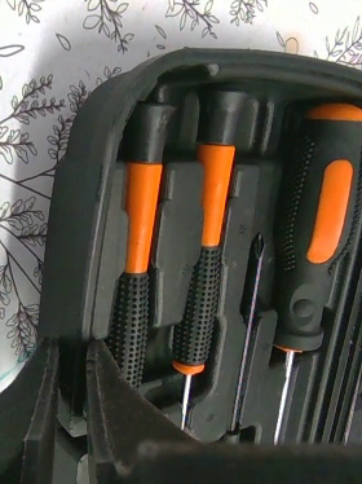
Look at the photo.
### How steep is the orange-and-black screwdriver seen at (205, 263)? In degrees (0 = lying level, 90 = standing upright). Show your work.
Ends: upper (228, 91); lower (182, 427)
Axis, lower to upper (right, down, forward): x=0.11, y=-0.97, z=-0.21
Up: x=0.70, y=0.21, z=-0.68
Result: 1°.

